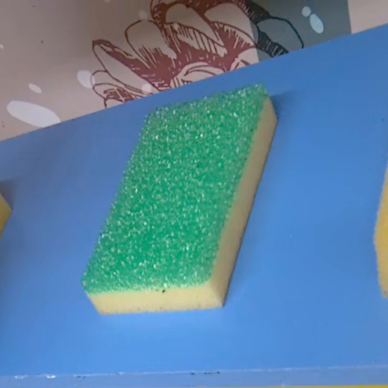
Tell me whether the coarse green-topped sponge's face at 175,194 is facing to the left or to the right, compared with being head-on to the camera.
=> Left.
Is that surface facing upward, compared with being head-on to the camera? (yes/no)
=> Yes.
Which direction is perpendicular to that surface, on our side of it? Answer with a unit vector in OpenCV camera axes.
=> x=-0.37, y=-0.73, z=-0.57
